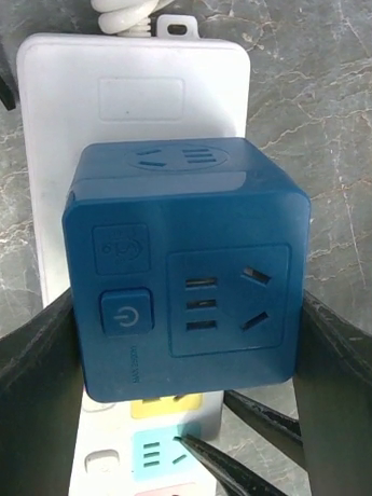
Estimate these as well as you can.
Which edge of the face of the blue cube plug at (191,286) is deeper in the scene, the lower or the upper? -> Lower
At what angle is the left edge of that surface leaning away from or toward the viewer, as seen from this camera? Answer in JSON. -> {"direction": "toward", "degrees": 8}
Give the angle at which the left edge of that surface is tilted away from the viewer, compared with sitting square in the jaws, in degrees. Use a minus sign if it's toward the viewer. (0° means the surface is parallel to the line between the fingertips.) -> -8
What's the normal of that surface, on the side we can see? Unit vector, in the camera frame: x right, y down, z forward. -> (0.12, 0.39, -0.91)
